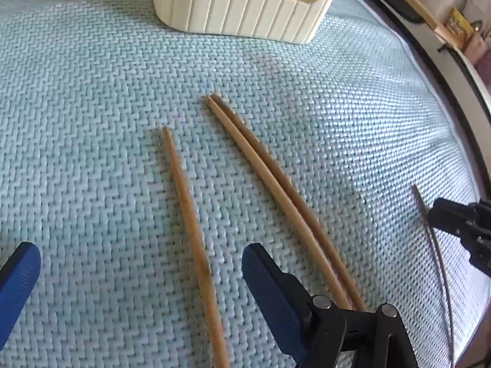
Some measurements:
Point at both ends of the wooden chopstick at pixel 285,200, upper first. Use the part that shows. 208,96 and 347,311
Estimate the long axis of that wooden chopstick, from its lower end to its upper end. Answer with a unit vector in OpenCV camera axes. [-0.57, -0.81, 0.15]
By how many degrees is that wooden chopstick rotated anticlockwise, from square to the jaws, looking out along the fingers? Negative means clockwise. 35
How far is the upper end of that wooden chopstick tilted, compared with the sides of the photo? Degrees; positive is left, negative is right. 33
